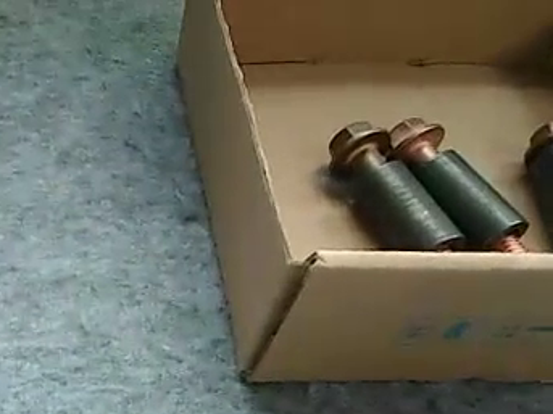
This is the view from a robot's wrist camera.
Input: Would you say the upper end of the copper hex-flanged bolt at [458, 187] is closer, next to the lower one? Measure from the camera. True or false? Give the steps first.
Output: Ends: upper [397, 123]; lower [520, 253]
Axis, lower to upper (right, down, forward): [-0.55, -0.70, 0.46]
Result: False
